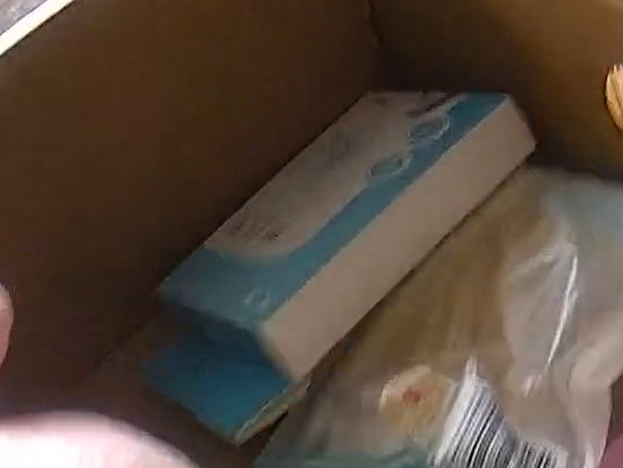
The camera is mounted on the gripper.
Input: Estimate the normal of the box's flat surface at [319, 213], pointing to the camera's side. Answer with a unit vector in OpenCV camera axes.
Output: x=-0.39, y=-0.72, z=-0.58
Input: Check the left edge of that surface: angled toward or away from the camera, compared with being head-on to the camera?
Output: away
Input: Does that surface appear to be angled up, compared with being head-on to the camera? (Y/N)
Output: Y
